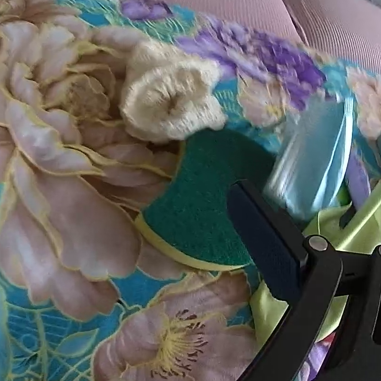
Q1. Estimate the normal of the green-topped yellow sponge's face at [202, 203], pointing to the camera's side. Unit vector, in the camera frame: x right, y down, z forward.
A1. x=0.26, y=-0.36, z=-0.89

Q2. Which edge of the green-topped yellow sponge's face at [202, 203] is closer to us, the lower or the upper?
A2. the lower edge

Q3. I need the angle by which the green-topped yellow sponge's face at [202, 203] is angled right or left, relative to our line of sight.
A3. right by 19 degrees

